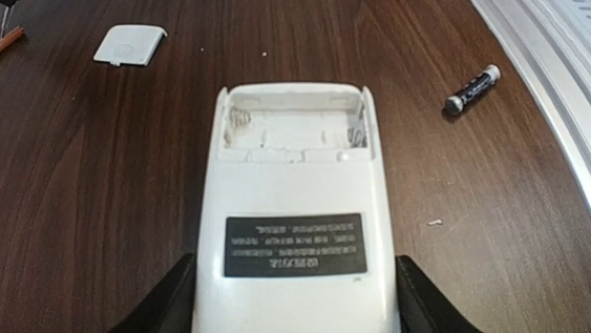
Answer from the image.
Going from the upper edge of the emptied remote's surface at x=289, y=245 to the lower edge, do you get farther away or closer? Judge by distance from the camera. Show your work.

Normal (right, down, forward): (0.00, -0.46, -0.89)
Result: Closer.

